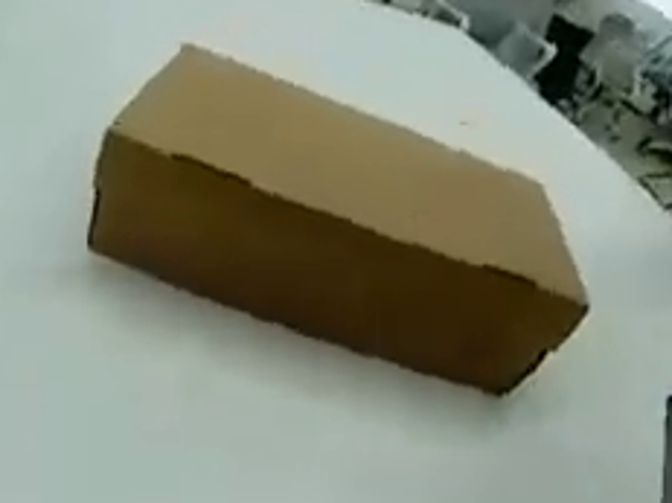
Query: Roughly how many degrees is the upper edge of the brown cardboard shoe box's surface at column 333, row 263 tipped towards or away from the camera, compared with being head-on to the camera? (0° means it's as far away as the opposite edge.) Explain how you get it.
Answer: Normal (right, down, forward): [-0.09, 0.61, -0.78]
Result: Towards by 39 degrees.
